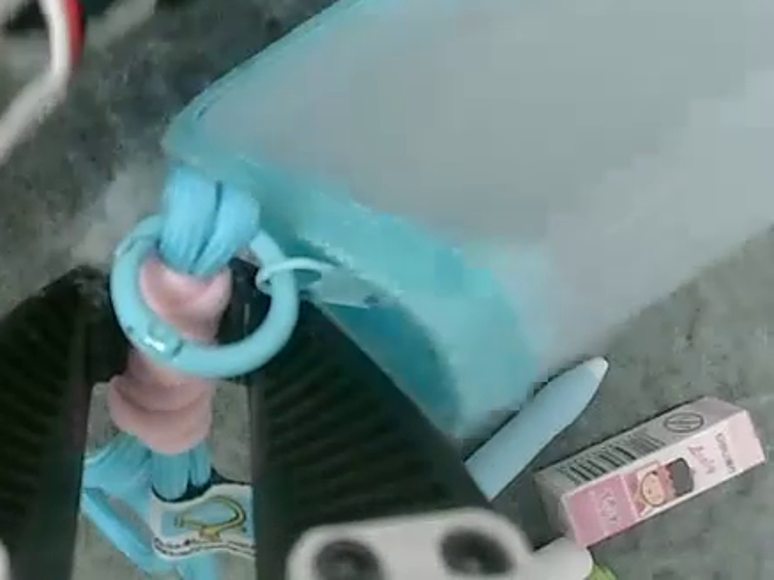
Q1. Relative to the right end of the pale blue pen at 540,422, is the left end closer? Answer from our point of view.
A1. Yes.

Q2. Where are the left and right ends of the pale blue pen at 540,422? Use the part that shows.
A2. 476,484 and 604,359

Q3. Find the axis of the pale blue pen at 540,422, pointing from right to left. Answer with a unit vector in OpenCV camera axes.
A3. x=-0.72, y=0.67, z=-0.19

